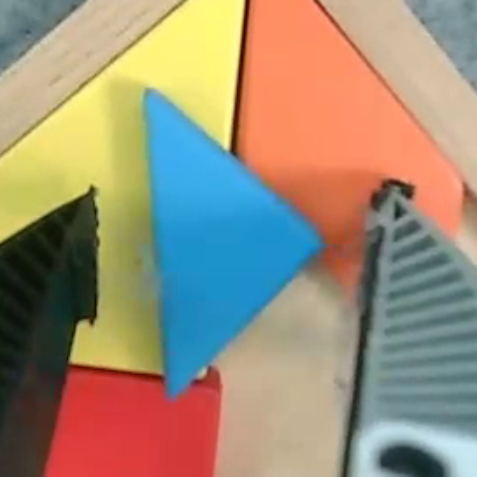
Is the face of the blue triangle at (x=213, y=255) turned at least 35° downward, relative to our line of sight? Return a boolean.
False
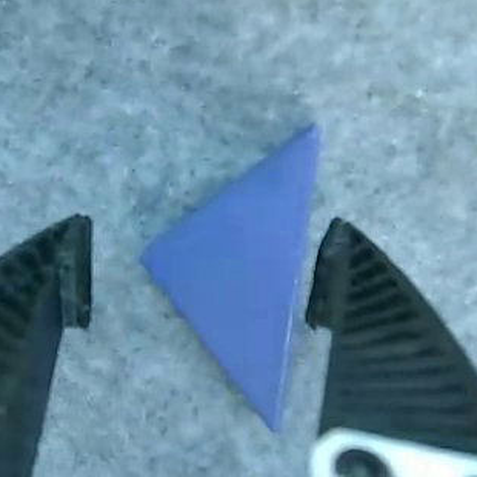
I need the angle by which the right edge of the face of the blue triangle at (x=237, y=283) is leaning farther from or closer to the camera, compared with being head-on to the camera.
Closer to the camera by 11°.
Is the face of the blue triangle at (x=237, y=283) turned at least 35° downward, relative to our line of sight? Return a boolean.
False
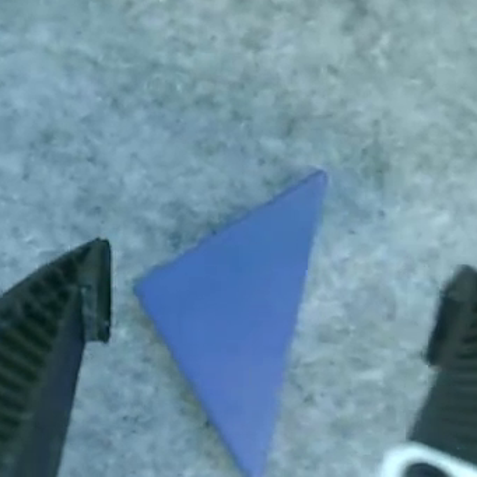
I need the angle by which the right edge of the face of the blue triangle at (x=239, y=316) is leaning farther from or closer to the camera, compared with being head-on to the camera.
Farther from the camera by 2°.
